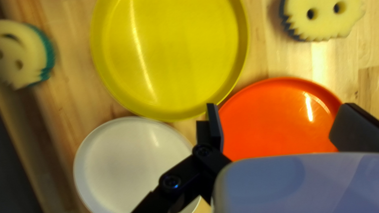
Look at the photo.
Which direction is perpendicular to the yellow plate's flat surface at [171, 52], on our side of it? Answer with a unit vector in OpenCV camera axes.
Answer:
x=-0.07, y=0.25, z=-0.97
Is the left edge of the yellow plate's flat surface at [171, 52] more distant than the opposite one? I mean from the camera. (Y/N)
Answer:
Y
